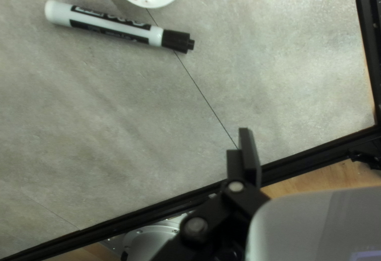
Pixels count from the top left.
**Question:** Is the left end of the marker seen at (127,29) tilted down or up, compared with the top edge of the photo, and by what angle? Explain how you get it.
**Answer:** Ends: left (44,9); right (193,45)
Result: 13 degrees up.

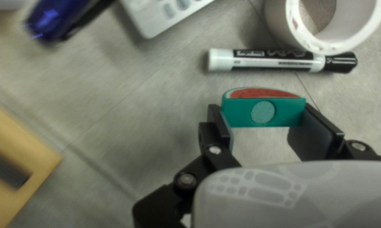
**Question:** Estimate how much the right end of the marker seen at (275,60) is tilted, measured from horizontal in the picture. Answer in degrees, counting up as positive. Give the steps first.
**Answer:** Ends: right (357,65); left (208,57)
Result: -3

